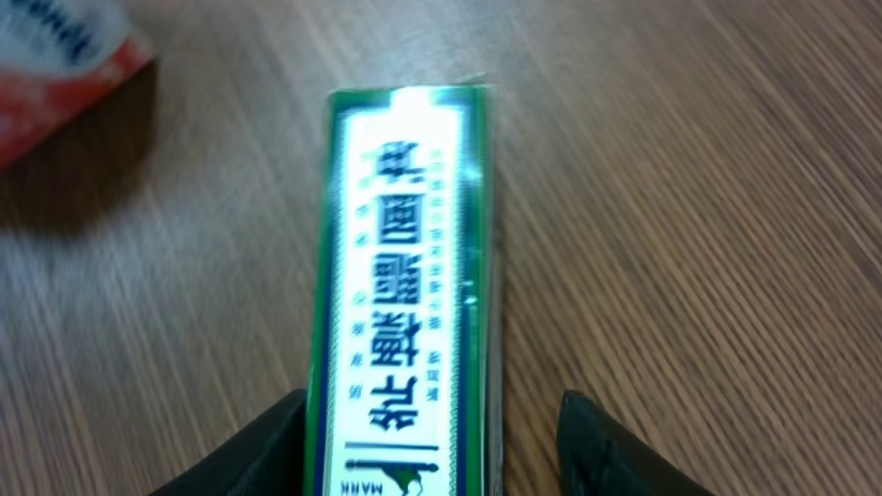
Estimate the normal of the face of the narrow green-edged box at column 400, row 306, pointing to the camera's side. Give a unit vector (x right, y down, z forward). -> x=-0.05, y=-0.17, z=-0.98
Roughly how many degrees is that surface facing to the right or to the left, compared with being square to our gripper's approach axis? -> To the left by 4 degrees.
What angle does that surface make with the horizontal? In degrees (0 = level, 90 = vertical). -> 1 degree.
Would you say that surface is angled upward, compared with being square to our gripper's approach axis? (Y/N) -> Y
